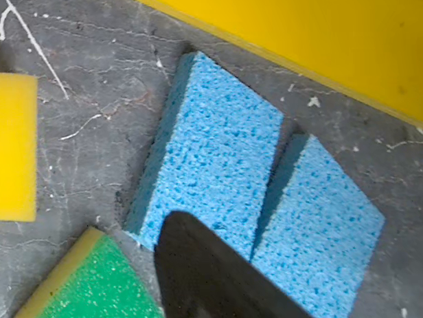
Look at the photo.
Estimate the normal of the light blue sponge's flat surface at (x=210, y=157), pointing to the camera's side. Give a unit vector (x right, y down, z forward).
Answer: x=0.71, y=0.01, z=-0.71
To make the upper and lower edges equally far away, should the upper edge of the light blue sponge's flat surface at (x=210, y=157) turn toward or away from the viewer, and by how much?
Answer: Turn it 1 deg away from the viewer.
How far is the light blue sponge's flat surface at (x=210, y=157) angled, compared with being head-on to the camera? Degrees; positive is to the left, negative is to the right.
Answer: -45
